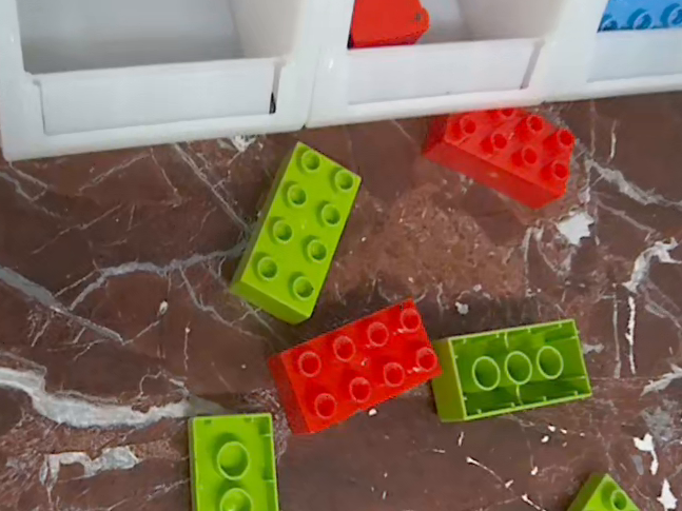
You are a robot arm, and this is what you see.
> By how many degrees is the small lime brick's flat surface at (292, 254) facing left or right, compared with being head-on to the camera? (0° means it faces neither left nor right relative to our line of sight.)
23° right.
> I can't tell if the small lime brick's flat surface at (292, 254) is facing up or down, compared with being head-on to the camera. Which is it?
Up.
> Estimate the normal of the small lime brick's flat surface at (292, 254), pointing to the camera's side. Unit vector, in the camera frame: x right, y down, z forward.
[0.44, -0.24, -0.87]
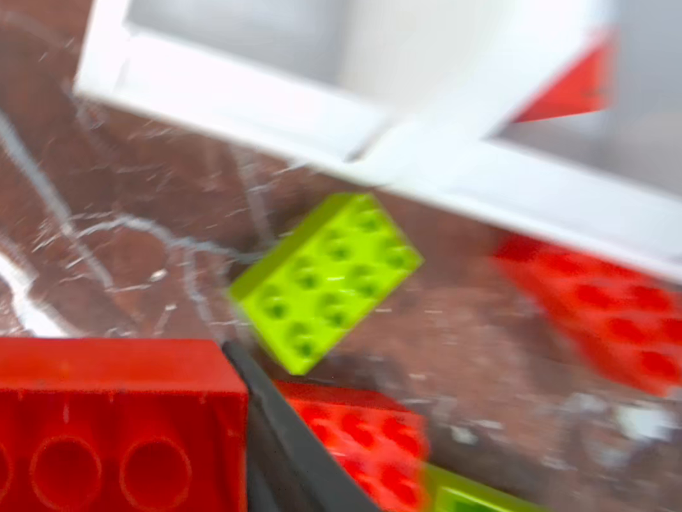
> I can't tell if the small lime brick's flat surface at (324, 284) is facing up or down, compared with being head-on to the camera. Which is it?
Down.
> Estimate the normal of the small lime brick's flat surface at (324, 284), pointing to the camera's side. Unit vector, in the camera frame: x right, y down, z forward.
[0.54, 0.09, -0.83]
